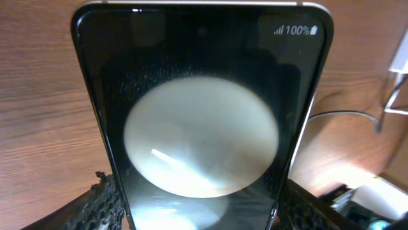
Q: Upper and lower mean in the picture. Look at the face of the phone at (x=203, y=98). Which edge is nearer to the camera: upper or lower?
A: The upper edge.
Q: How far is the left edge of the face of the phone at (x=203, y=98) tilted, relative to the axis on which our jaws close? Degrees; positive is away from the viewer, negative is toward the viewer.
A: 0
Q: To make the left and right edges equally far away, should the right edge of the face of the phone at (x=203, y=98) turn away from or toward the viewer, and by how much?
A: 0 deg.
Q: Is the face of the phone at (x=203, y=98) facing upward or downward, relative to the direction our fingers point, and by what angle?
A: Downward by 2 deg.
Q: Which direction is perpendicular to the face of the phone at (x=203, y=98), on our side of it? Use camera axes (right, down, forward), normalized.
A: [0.00, 0.47, -0.88]
